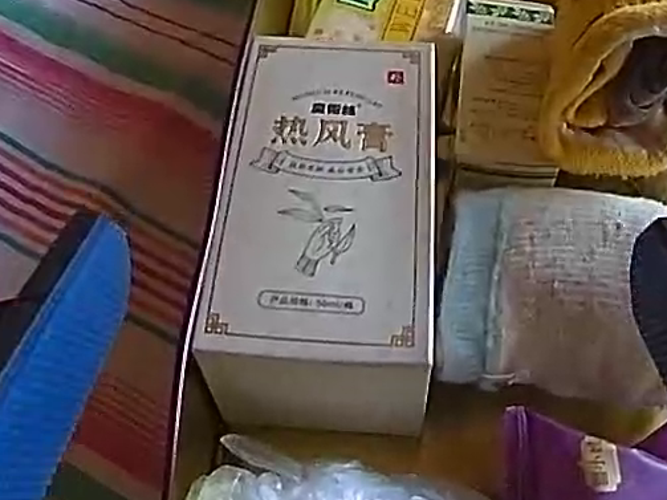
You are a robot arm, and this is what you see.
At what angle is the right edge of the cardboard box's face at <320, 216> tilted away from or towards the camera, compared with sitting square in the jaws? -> 0°
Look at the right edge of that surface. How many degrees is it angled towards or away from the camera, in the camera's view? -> 2° towards
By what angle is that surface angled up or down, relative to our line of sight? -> 33° up
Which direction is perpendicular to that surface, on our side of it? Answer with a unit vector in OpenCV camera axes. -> [-0.02, -0.50, -0.86]
